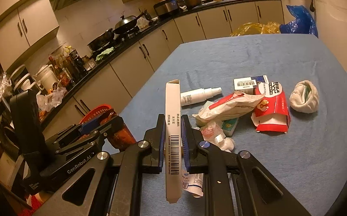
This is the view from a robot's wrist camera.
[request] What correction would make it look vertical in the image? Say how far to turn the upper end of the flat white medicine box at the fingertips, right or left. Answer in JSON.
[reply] {"turn": "right", "degrees": 1}
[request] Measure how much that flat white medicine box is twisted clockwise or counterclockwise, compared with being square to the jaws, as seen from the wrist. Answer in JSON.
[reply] {"direction": "counterclockwise", "degrees": 1}
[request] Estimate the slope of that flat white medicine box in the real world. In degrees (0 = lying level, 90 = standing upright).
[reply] 29°
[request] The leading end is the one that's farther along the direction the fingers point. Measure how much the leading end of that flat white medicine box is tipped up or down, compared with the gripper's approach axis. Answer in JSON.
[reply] {"direction": "up", "degrees": 50}
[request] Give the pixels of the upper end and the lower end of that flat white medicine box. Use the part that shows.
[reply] column 172, row 79 and column 174, row 203
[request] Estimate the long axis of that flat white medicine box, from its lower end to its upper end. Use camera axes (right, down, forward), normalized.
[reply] x=-0.02, y=-0.97, z=0.25
